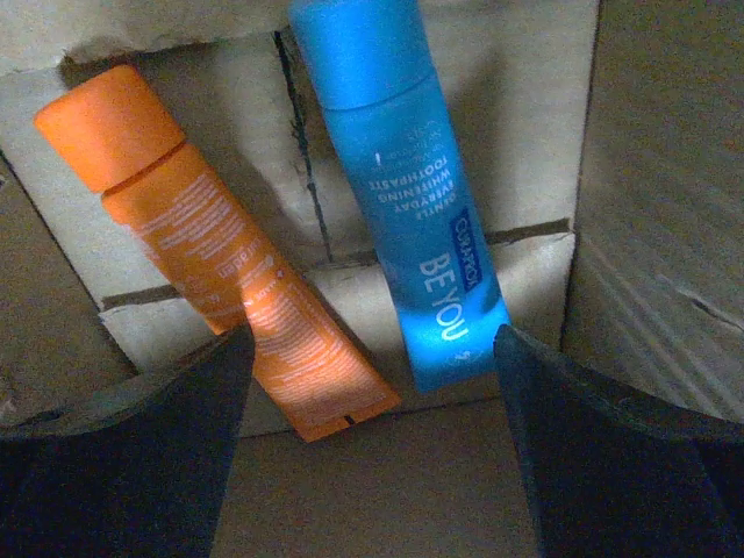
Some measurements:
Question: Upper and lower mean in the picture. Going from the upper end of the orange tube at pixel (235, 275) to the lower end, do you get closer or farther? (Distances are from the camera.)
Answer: farther

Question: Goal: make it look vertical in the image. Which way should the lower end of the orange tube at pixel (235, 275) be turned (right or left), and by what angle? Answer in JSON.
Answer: {"turn": "left", "degrees": 40}

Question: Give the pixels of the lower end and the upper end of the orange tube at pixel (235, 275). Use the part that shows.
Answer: (366, 433) and (79, 86)

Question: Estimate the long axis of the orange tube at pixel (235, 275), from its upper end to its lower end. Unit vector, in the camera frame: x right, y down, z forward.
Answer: x=0.43, y=0.71, z=0.56

